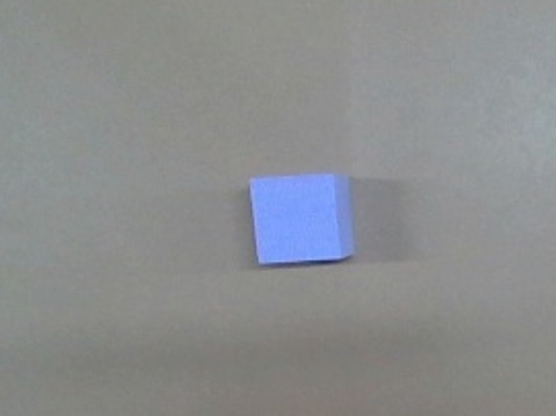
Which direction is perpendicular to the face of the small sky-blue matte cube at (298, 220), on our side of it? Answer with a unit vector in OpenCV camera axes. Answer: x=-0.25, y=0.03, z=-0.97
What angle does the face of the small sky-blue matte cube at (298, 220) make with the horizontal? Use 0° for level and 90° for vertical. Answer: 1 deg
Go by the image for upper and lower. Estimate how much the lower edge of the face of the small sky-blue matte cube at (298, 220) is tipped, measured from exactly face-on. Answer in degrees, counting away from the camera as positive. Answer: 3
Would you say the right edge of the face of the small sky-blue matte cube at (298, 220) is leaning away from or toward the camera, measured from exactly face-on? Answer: toward
